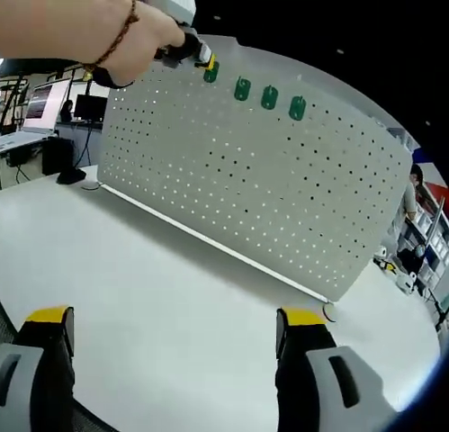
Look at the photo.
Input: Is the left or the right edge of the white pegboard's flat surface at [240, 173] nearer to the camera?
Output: Right
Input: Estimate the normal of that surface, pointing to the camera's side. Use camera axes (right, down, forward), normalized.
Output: x=-0.29, y=0.31, z=-0.91
